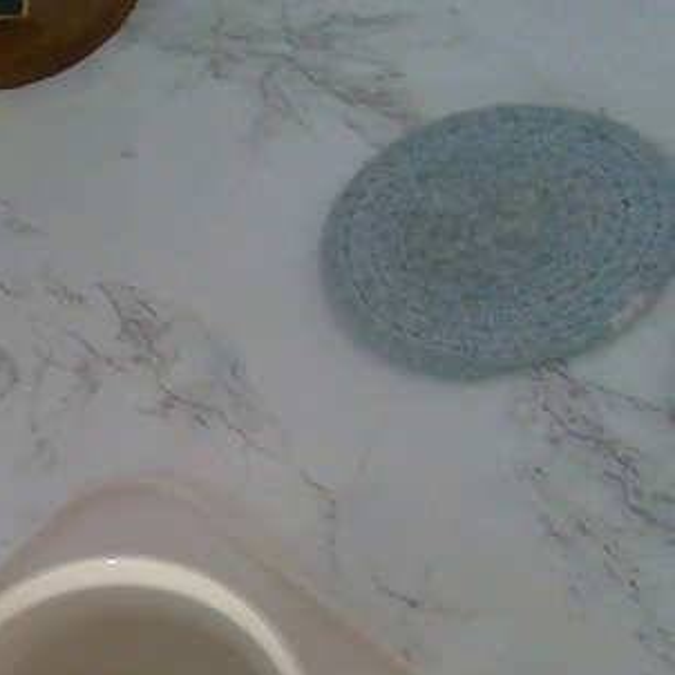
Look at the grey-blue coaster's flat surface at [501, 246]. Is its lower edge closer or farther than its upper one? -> Closer.
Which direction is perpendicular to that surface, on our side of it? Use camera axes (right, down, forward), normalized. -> (-0.01, -0.56, -0.83)
